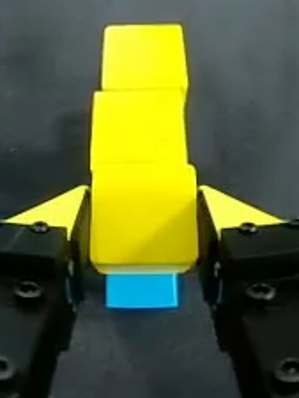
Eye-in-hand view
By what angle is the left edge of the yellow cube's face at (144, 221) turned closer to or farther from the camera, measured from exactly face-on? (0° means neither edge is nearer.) 0 degrees
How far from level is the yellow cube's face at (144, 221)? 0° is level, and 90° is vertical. 1 degree
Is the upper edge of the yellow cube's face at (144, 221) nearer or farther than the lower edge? Farther
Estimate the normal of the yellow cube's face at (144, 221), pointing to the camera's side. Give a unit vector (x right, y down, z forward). x=0.02, y=-0.30, z=-0.95
